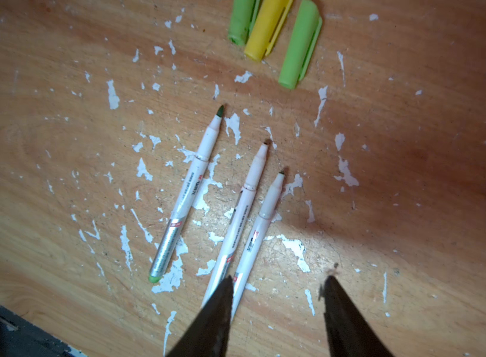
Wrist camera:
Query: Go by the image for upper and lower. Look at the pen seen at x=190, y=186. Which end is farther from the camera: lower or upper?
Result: Lower.
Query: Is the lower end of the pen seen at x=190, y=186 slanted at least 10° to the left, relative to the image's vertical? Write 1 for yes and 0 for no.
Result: 1
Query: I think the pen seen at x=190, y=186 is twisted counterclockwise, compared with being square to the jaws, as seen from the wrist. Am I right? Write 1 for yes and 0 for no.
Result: 0
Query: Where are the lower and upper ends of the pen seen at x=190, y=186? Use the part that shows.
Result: x=153, y=283 and x=222, y=105
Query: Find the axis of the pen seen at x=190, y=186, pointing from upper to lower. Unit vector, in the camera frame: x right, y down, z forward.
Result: [-0.40, 0.87, 0.28]
